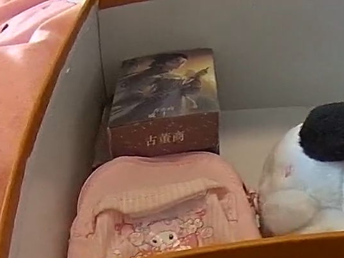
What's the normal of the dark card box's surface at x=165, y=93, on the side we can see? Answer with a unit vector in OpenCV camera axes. (-0.05, -0.84, -0.53)
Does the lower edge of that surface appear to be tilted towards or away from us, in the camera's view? towards
